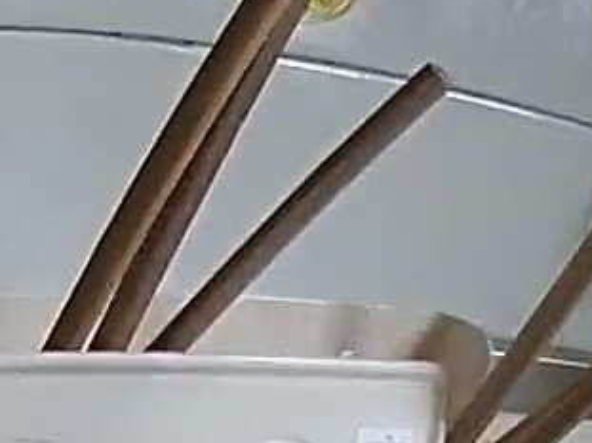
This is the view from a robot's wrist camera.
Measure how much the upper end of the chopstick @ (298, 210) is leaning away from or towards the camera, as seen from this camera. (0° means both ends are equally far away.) Towards by 7 degrees.
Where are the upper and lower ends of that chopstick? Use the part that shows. (443, 71) and (158, 356)
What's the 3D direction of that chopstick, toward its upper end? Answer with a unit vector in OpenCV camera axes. x=0.67, y=-0.73, z=-0.13
